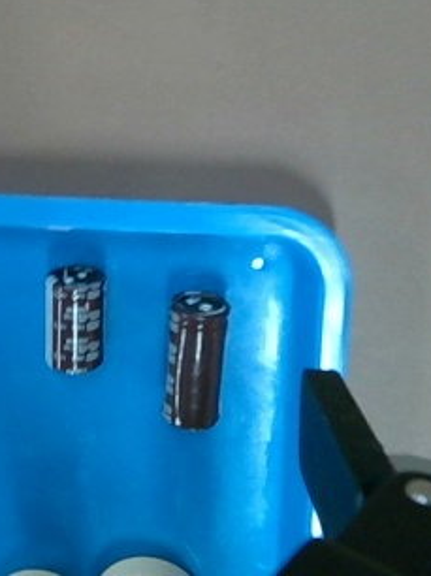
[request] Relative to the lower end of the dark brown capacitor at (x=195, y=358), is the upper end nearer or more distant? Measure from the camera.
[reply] Nearer
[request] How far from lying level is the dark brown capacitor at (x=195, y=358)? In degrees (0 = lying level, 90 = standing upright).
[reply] 2 degrees
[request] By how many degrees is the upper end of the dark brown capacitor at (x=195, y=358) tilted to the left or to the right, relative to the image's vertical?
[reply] To the right by 5 degrees
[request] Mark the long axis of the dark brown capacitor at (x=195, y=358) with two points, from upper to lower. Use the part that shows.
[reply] (x=201, y=291) and (x=189, y=429)
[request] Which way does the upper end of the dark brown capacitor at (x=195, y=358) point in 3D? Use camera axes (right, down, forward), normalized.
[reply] x=0.09, y=-0.94, z=-0.34
